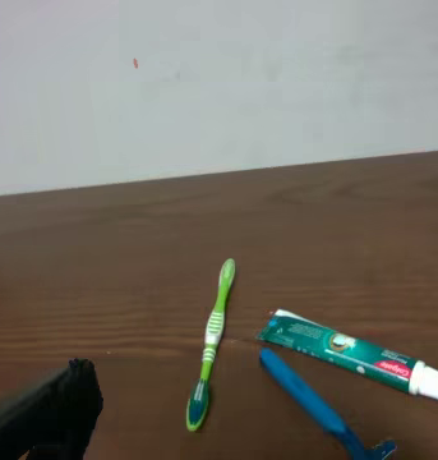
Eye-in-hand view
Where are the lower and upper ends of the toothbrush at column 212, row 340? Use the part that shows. column 191, row 431 and column 230, row 258
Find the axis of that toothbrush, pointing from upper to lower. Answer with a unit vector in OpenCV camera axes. x=-0.16, y=0.54, z=-0.83
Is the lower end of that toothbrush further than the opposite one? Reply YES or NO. NO
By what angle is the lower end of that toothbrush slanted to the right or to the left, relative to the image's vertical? left by 13°
